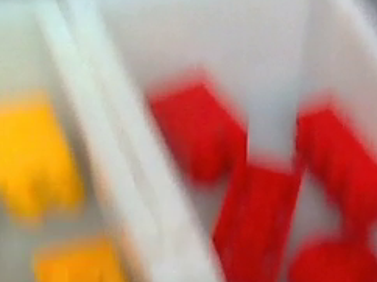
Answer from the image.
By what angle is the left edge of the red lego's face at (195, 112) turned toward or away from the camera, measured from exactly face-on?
0°
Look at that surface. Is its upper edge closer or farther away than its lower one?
farther away
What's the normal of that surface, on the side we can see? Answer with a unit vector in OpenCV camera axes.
(-0.02, -0.61, -0.79)
